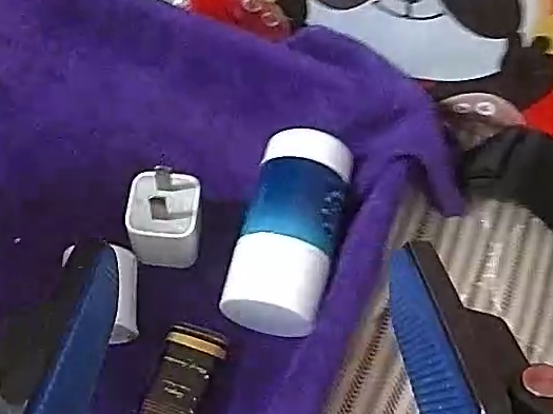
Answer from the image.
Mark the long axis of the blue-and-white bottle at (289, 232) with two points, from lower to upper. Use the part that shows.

(257, 333) and (319, 130)

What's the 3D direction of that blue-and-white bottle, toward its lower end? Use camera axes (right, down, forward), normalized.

[-0.26, 0.83, -0.49]

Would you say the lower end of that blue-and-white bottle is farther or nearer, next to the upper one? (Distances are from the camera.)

Nearer.

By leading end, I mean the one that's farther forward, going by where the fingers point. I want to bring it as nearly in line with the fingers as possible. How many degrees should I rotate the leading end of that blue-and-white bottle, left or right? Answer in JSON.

{"turn": "left", "degrees": 20}

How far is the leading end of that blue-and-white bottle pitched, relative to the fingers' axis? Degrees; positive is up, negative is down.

35

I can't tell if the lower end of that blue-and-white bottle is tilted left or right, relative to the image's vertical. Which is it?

Left.

